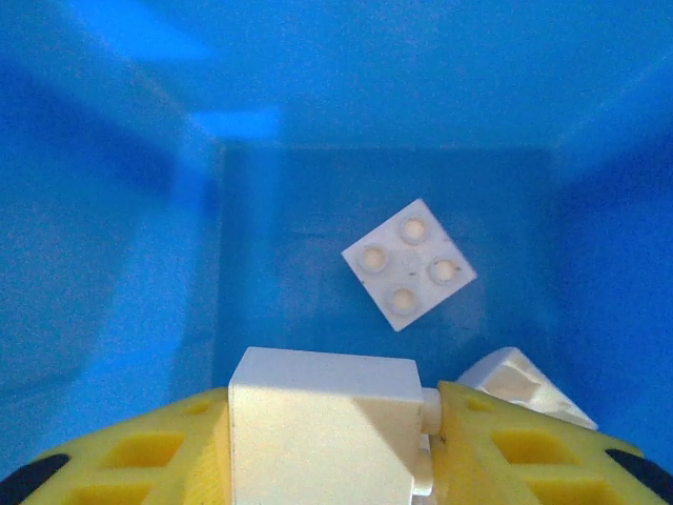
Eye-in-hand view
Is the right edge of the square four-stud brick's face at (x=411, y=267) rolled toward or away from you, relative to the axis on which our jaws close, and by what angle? 5 degrees toward me
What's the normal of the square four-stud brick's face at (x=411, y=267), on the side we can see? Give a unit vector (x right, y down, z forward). [-0.07, -0.01, -1.00]
